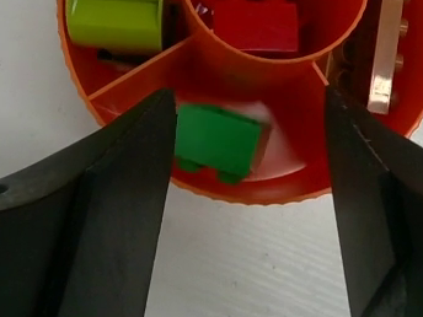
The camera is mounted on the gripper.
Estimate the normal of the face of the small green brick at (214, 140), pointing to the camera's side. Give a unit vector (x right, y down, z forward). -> (0.01, -0.15, -0.99)
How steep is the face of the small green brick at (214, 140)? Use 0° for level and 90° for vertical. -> 9 degrees
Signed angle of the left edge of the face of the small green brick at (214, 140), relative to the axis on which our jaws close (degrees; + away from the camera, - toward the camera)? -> -8
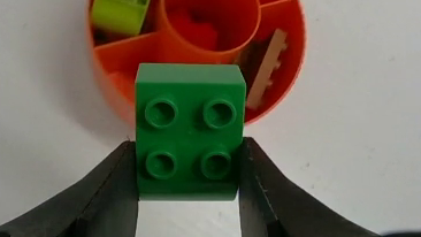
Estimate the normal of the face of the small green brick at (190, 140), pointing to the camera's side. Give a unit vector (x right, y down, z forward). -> (0.09, 0.27, -0.96)
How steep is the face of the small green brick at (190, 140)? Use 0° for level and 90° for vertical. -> 28 degrees
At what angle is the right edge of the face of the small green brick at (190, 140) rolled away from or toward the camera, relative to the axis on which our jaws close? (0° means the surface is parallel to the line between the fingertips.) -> 5 degrees away from the camera
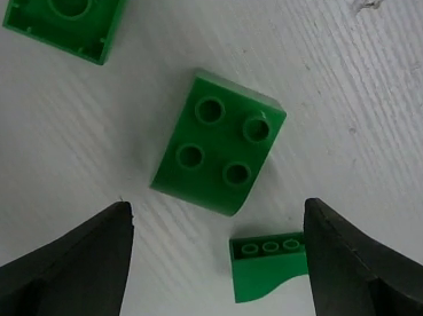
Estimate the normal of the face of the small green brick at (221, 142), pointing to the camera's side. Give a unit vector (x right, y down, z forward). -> (-0.02, 0.36, -0.93)
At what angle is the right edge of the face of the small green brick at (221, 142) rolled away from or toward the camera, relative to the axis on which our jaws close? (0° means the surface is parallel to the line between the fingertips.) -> 2 degrees away from the camera
